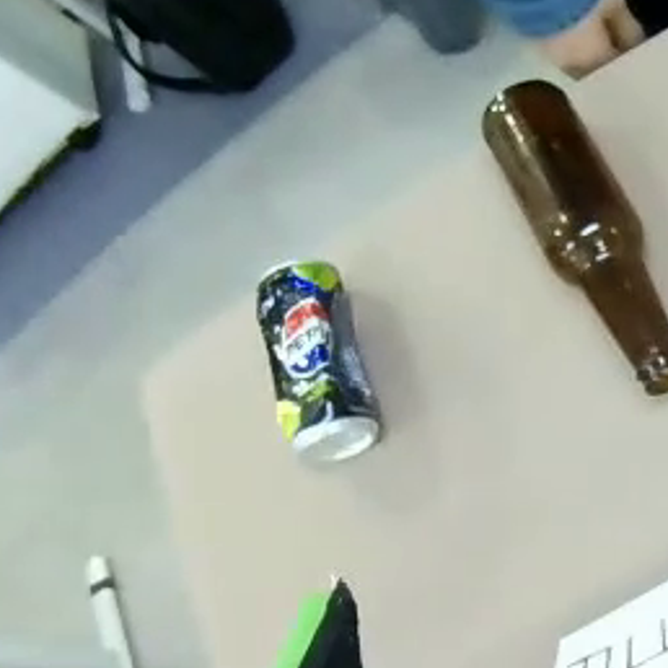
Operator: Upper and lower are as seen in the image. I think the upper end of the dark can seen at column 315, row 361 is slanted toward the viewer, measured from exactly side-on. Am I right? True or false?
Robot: false
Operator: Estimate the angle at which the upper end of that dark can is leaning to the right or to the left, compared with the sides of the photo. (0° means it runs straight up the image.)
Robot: to the left by 13 degrees
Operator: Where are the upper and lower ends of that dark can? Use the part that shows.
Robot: column 294, row 260 and column 339, row 461
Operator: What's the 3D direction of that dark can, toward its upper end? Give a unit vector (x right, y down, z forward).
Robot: (-0.21, -0.87, 0.46)
